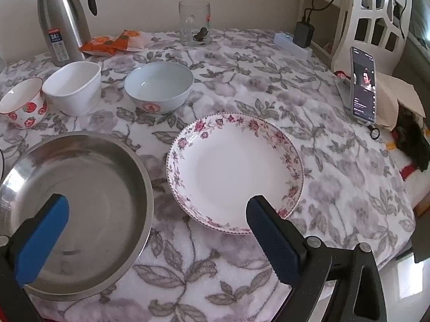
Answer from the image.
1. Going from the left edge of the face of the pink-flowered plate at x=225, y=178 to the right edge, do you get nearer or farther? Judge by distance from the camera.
farther
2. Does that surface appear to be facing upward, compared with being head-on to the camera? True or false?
true
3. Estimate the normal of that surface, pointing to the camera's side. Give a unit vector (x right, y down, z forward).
[0.11, -0.57, -0.81]
